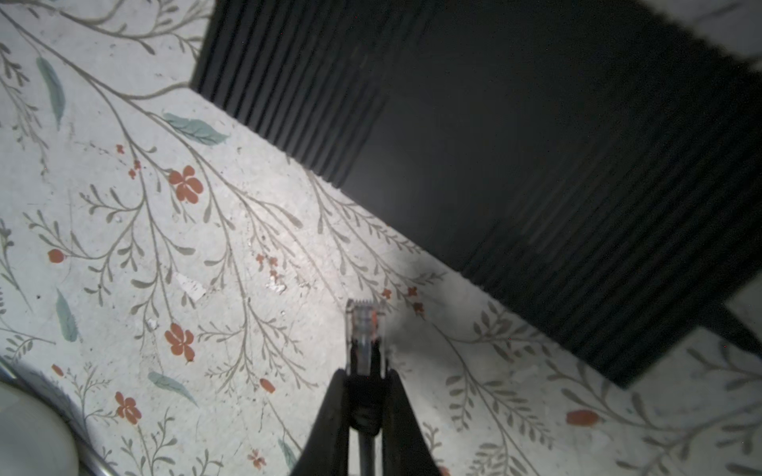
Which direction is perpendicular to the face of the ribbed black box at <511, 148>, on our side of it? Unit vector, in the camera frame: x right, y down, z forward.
x=-0.16, y=0.24, z=-0.96

